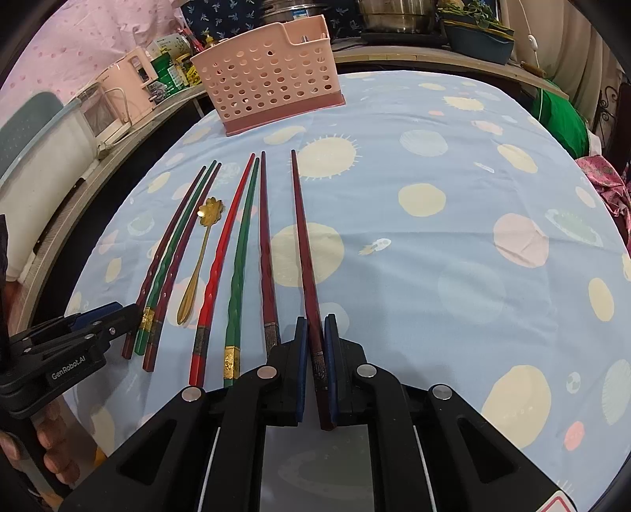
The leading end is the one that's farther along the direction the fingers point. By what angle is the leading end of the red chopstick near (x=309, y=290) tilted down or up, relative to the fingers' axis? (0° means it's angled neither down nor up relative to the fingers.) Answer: up by 40°
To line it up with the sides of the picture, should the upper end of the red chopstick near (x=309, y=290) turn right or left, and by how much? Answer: turn it right by 7°
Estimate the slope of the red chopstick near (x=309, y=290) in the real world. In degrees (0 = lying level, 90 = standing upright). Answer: 1°
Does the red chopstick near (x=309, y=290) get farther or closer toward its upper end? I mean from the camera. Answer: farther
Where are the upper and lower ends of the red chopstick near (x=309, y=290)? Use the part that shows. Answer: (x=293, y=149) and (x=327, y=430)
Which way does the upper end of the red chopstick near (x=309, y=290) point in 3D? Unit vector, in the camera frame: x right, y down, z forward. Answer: x=-0.12, y=-0.79, z=0.60
